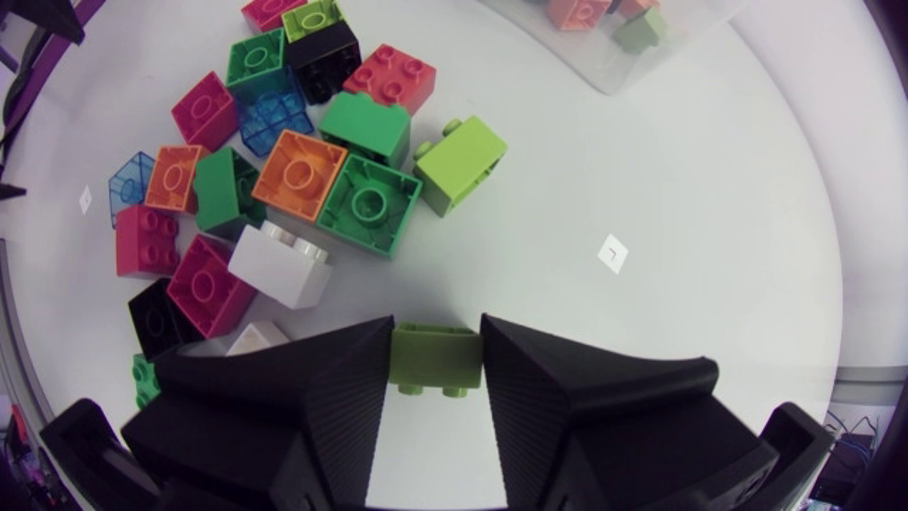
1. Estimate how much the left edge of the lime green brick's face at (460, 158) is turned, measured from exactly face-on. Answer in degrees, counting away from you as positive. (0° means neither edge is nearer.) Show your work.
Normal (right, down, forward): (0.15, -0.09, -0.98)
Result: -11
